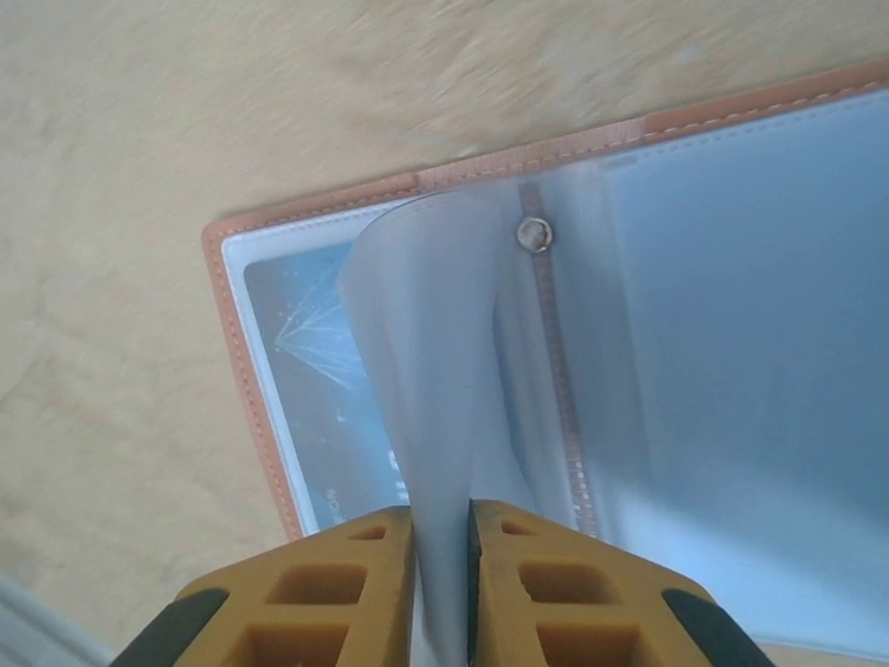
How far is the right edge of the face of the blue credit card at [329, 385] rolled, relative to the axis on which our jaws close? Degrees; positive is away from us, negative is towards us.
-21
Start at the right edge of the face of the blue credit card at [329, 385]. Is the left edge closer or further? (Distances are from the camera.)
further
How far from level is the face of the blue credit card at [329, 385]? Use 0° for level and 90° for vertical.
2°
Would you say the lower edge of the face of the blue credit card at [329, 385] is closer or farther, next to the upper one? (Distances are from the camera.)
farther
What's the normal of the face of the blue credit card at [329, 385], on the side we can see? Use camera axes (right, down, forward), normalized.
x=-0.36, y=0.30, z=-0.88
